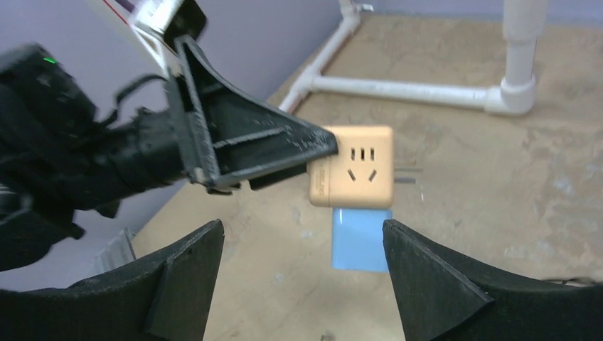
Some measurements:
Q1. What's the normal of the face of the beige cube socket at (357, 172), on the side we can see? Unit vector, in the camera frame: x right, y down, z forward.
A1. [-0.17, -0.08, -0.98]

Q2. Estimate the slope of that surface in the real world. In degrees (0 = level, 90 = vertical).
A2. 37 degrees

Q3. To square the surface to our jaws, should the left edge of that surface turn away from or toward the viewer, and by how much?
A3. turn it 9 degrees toward the viewer

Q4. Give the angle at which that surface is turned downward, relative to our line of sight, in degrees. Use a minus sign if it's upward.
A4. -4

